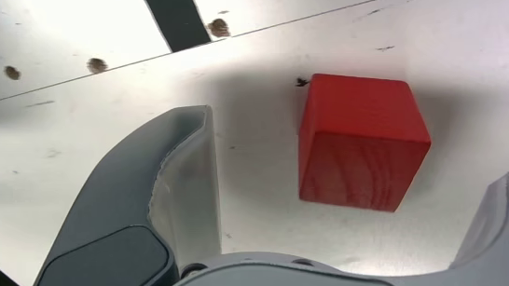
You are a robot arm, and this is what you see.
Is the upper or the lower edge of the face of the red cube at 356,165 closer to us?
The upper edge.
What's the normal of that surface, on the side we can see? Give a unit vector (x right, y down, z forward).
(-0.12, 0.62, -0.78)
